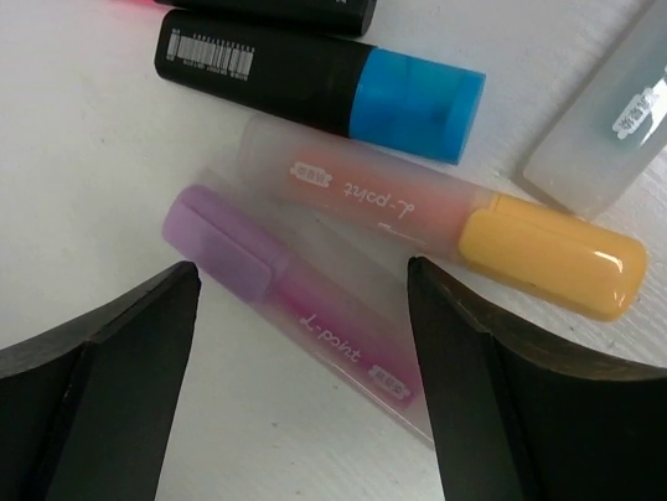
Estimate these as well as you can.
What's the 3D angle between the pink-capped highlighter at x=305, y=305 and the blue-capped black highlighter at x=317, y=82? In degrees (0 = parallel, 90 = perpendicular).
20°
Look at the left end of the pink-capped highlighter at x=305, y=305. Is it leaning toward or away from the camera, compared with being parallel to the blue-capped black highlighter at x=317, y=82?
Toward
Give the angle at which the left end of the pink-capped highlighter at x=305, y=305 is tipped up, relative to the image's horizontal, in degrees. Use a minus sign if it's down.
38
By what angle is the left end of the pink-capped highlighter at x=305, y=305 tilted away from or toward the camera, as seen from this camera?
Away by 3°
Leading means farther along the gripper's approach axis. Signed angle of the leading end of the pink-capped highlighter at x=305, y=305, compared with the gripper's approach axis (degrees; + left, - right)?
55
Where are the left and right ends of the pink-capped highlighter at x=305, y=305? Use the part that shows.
x=173, y=202 and x=446, y=415
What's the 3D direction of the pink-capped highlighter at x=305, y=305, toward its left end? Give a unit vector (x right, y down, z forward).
(-0.80, -0.60, 0.06)
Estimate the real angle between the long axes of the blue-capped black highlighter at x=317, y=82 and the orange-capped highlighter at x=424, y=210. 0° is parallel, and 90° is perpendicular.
2°
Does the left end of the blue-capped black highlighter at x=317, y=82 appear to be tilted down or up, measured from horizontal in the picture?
Up
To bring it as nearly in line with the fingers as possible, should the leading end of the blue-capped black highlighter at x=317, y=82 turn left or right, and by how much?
Turn it right by 63°
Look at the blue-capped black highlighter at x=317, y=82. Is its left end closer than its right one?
Nope
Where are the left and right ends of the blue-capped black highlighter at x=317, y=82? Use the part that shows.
x=158, y=40 and x=471, y=123
